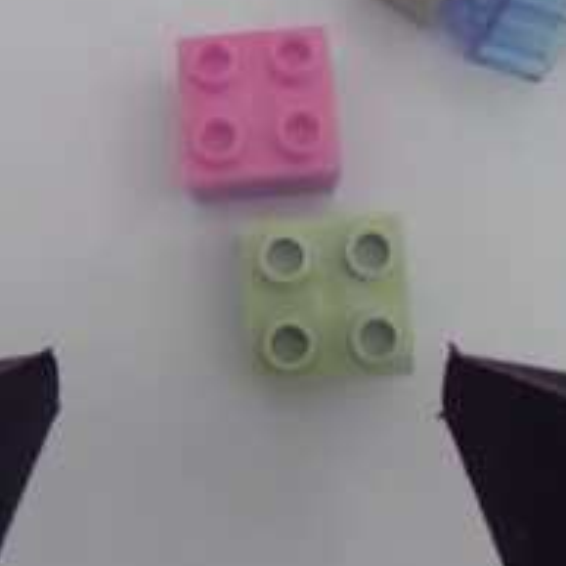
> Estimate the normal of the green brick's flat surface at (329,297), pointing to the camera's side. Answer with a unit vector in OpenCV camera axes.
(0.00, -0.01, -1.00)
